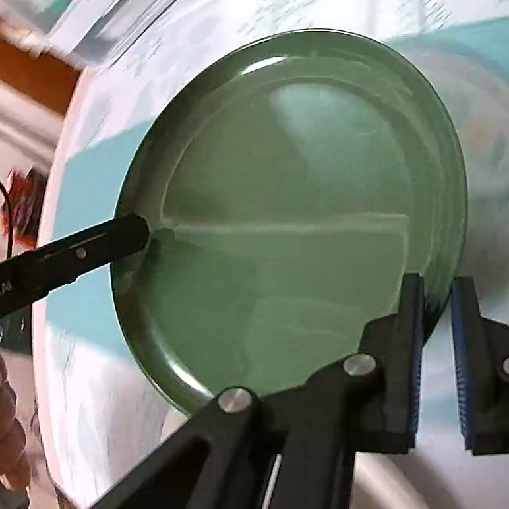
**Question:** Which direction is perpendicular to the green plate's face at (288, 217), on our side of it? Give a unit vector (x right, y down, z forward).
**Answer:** (-0.60, -0.14, -0.79)

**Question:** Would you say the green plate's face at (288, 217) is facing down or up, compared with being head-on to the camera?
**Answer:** Up.

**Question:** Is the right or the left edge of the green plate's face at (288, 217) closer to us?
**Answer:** Right.

